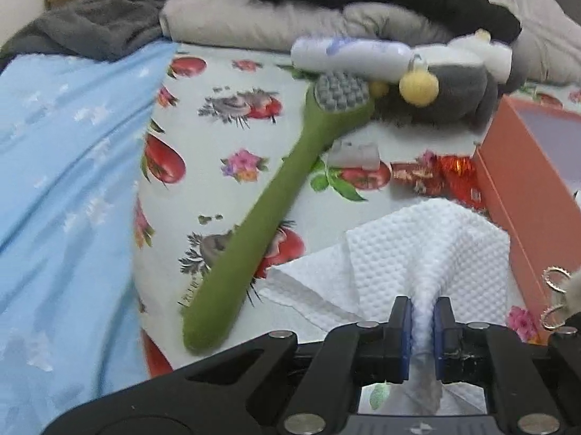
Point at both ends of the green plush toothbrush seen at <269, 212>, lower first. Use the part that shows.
<192, 352> and <361, 78>

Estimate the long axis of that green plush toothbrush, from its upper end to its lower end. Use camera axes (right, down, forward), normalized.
x=-0.38, y=0.66, z=-0.65

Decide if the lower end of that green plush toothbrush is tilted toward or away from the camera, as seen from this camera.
toward

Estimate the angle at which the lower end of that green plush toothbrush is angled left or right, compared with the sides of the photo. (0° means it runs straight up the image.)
32° left

